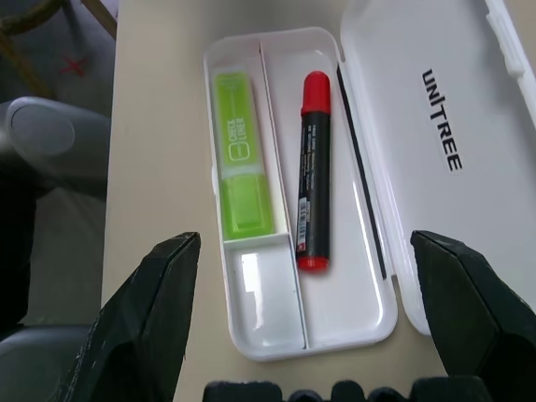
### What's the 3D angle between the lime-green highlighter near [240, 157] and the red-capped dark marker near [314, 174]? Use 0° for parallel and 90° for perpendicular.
10°

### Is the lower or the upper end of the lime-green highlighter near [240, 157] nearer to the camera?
the lower end

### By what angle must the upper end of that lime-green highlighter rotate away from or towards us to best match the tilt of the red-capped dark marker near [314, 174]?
turn it towards us by 1°

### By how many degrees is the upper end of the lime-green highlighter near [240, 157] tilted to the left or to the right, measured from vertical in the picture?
to the left by 7°

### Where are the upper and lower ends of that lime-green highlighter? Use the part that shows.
[231, 71] and [250, 237]

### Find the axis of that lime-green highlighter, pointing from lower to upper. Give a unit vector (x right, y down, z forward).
[-0.12, -0.93, 0.34]

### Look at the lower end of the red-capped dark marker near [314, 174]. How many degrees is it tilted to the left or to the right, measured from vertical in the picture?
to the left by 1°

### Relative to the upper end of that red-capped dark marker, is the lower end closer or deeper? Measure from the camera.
closer

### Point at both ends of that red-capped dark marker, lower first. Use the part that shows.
[312, 271] and [316, 71]

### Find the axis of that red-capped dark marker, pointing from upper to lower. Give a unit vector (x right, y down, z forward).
[-0.06, 0.94, -0.34]

